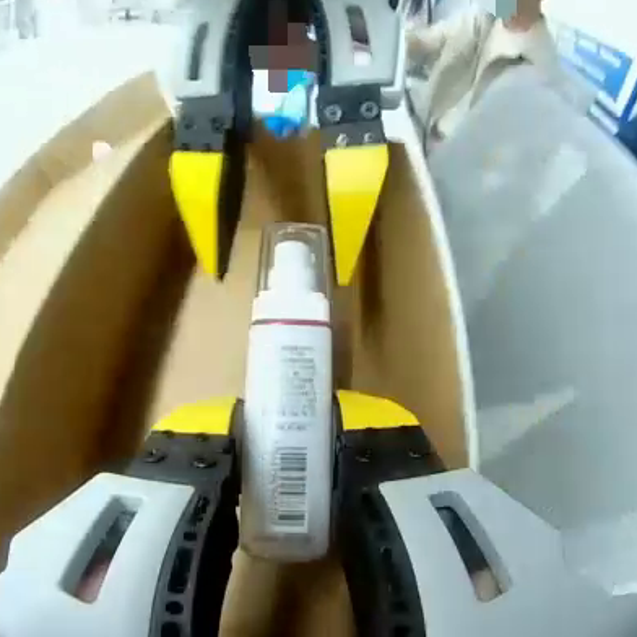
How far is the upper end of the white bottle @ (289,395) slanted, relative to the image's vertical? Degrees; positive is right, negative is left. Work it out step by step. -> Ends: upper (295,225); lower (282,560)
Result: 2
